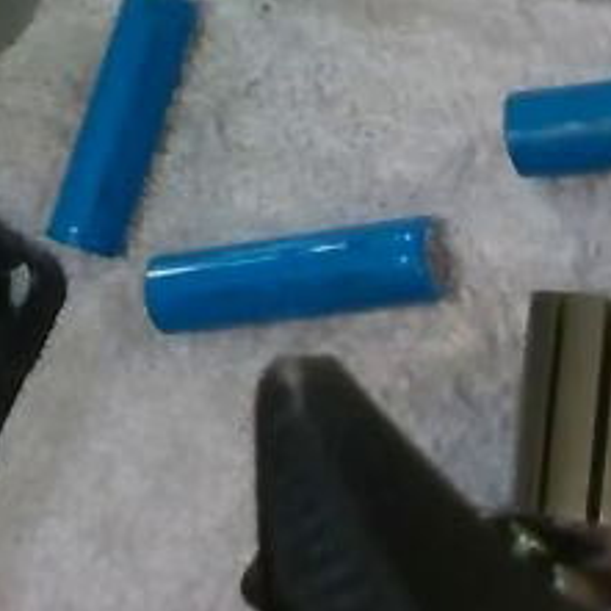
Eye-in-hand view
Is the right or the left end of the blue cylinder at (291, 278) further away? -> The left end
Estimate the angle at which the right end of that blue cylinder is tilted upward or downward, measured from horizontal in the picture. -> Upward by 9°
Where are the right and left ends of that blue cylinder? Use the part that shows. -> (441, 255) and (146, 301)
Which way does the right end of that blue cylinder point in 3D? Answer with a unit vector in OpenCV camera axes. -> (0.92, -0.16, -0.36)
